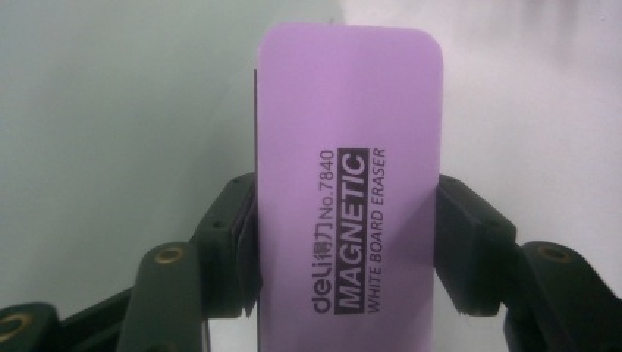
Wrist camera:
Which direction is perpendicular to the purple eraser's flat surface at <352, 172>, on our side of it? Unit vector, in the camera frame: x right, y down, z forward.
(0.08, -0.07, -0.99)
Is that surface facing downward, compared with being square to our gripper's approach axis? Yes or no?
No
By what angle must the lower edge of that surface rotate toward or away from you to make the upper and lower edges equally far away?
Turn it 5 degrees away from me
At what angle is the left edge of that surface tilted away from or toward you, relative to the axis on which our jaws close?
4 degrees toward
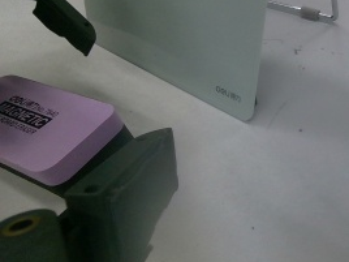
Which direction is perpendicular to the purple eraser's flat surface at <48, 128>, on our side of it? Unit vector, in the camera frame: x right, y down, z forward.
(-0.33, -0.67, -0.66)
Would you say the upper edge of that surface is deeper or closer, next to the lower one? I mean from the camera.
Deeper
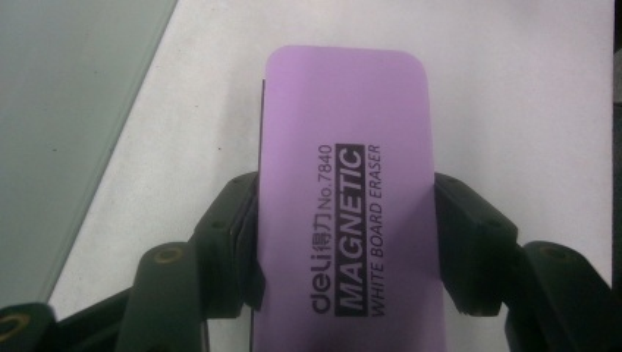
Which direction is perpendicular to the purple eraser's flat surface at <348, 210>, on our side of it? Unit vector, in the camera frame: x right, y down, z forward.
(0.10, -0.21, -0.97)
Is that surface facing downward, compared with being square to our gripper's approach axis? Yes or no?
No
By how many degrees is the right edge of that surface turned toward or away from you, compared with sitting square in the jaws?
6 degrees away
